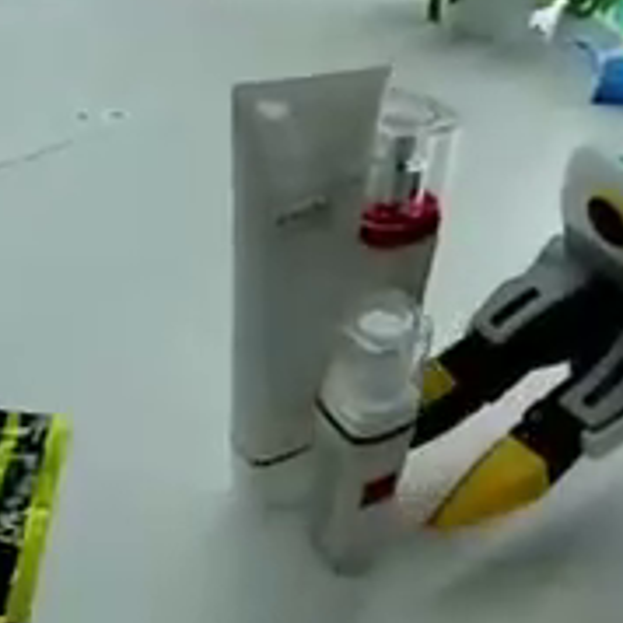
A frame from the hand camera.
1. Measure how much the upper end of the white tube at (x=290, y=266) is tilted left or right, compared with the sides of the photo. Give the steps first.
Ends: upper (x=315, y=57); lower (x=271, y=476)
Result: 6° right
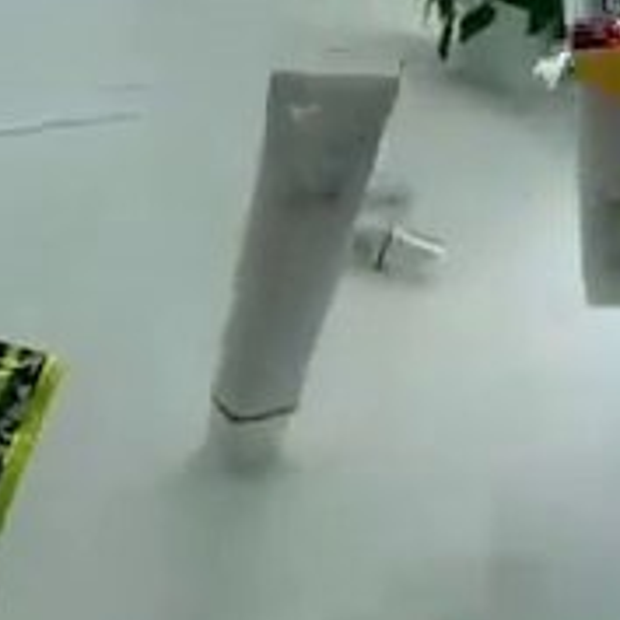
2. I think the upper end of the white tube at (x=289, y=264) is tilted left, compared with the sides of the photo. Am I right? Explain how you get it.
Ends: upper (x=341, y=63); lower (x=240, y=465)
Result: no
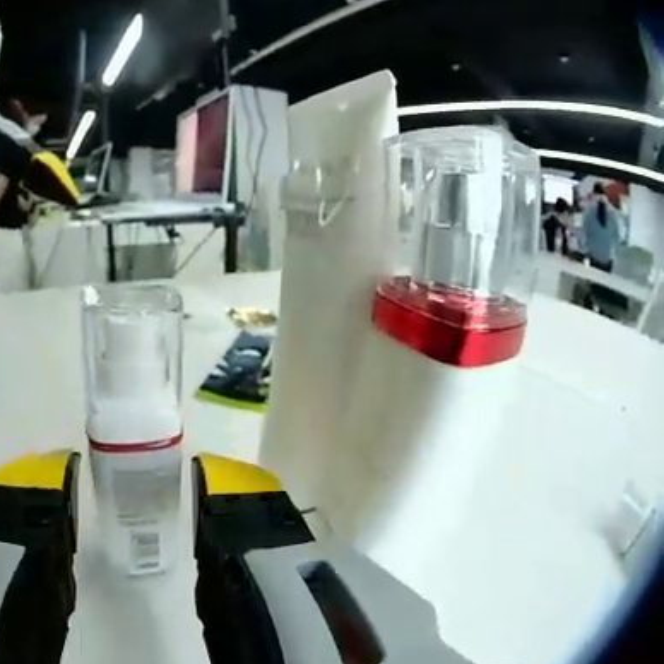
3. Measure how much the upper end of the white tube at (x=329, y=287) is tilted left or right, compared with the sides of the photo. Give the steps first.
Ends: upper (x=331, y=66); lower (x=279, y=502)
Result: 7° right
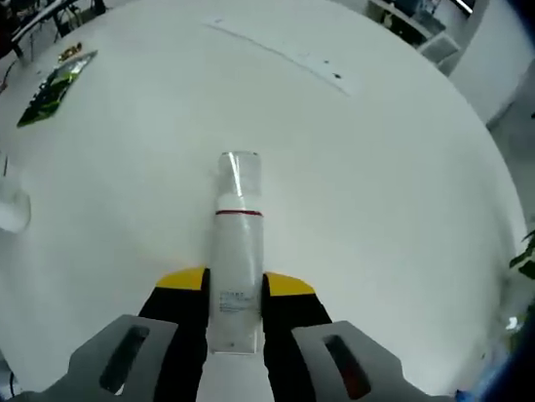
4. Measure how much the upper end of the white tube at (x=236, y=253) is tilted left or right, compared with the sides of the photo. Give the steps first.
Ends: upper (x=239, y=152); lower (x=234, y=352)
Result: 1° right
